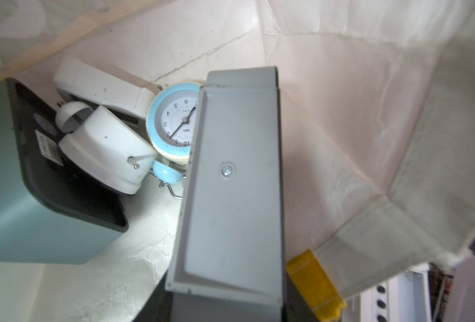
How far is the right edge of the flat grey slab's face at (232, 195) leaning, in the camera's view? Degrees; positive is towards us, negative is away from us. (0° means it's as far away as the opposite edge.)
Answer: 5
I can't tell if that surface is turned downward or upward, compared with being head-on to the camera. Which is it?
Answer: up
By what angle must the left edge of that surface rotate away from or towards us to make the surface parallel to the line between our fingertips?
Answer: turn it 8 deg towards us
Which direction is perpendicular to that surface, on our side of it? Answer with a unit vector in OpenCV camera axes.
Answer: (-0.07, -0.40, -0.91)
